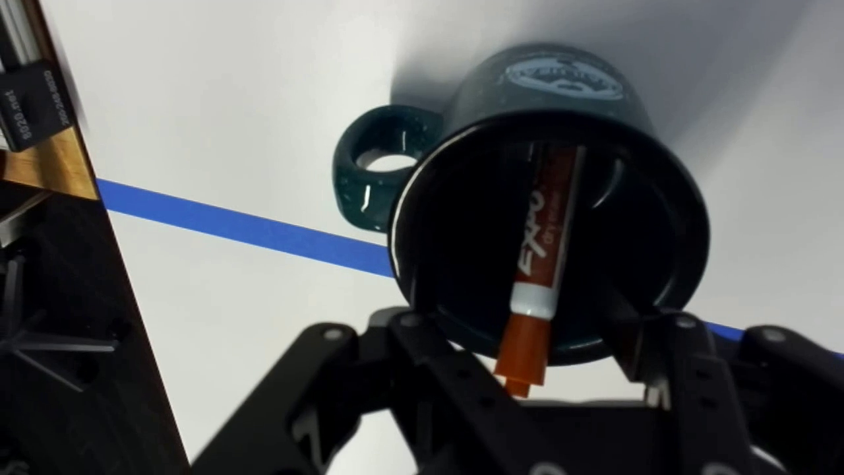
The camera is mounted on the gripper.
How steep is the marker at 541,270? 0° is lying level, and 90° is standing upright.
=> 45°
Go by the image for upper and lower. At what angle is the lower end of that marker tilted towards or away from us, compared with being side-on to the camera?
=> towards by 8°
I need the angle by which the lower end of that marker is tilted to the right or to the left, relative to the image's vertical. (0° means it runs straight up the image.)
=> left by 11°
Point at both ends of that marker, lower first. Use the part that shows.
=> 517,396 and 564,145
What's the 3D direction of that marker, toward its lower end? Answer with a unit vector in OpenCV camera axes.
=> [-0.22, 0.97, -0.14]
